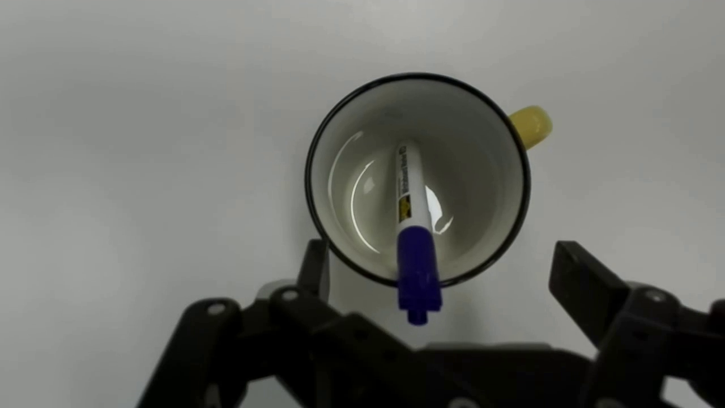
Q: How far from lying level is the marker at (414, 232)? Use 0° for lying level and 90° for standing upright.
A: 45°
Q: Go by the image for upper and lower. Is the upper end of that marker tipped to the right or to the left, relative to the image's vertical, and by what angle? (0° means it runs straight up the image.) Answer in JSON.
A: {"direction": "left", "degrees": 5}
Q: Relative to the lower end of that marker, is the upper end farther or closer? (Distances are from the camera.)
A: farther
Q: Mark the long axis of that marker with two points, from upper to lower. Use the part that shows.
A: (407, 143) and (422, 325)
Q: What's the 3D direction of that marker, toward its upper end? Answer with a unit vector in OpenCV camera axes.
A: x=0.05, y=-0.59, z=0.81
